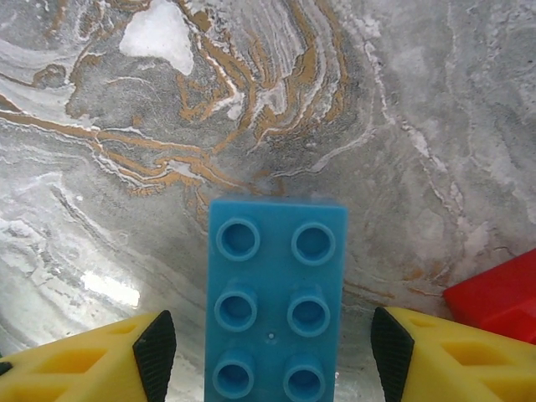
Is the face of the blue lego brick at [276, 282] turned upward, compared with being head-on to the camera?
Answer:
nope
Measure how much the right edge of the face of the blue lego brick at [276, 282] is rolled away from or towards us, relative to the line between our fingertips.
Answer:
towards us by 2°
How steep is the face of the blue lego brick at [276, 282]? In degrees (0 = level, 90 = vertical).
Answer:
1°
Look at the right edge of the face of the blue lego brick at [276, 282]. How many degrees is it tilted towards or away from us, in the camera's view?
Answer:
towards us by 1°
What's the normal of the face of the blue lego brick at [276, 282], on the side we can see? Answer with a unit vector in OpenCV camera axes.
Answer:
[-0.04, 0.11, -0.99]
